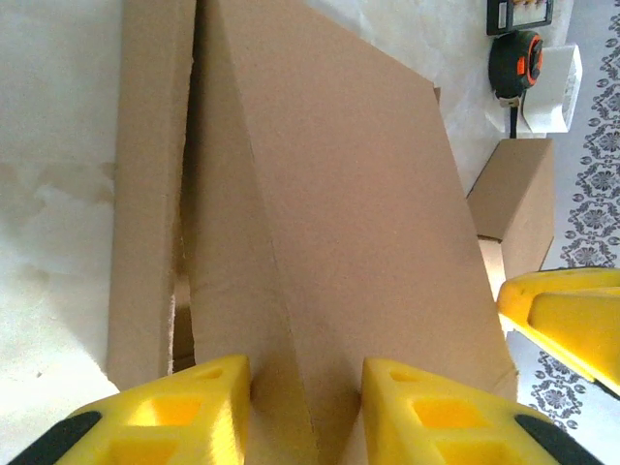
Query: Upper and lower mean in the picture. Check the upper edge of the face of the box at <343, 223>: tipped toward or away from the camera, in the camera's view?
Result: away
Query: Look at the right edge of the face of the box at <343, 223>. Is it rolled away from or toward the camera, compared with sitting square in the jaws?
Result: away
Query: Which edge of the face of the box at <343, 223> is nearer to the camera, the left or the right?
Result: left
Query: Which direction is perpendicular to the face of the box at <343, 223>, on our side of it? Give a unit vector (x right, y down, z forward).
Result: x=0.70, y=-0.26, z=-0.66
